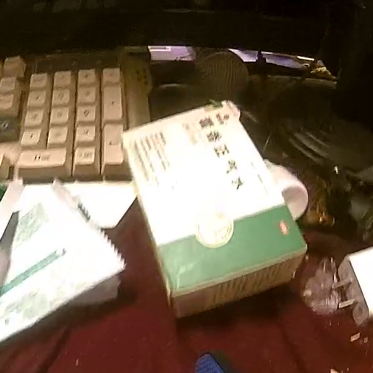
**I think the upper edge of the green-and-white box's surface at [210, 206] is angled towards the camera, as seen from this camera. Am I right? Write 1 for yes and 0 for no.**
0

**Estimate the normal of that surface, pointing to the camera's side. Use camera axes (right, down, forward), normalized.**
(-0.06, -0.54, -0.84)

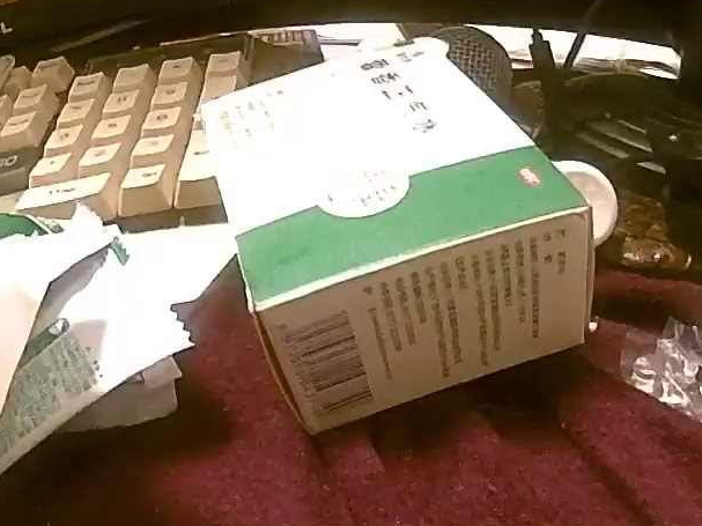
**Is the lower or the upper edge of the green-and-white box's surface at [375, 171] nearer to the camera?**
lower

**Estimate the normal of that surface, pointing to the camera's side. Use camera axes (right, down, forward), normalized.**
(-0.20, -0.75, -0.63)

